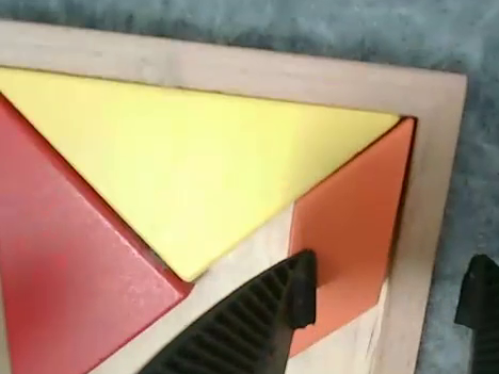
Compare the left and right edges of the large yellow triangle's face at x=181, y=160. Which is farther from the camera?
Left.
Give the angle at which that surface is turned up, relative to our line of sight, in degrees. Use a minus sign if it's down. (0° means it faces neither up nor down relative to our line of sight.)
-16
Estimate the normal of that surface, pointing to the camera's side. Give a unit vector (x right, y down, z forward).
x=-0.25, y=0.31, z=-0.92
